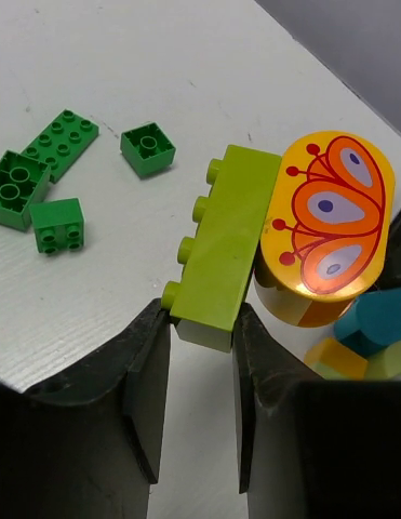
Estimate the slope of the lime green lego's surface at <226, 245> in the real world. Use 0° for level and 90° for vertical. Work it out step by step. Normal (right, down, forward): (-0.10, -0.35, -0.93)
Up: (0.23, -0.47, -0.85)
Result: 21 degrees
